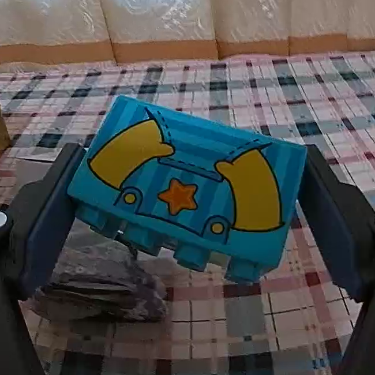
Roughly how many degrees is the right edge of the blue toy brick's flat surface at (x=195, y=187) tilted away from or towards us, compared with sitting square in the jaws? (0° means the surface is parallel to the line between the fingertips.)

towards by 3°

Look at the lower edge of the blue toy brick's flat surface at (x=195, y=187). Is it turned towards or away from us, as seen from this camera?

towards

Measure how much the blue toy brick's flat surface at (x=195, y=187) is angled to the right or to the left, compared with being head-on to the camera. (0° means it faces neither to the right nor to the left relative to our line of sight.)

left by 2°

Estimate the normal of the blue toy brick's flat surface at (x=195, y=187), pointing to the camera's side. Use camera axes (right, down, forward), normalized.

x=-0.05, y=-0.33, z=-0.94

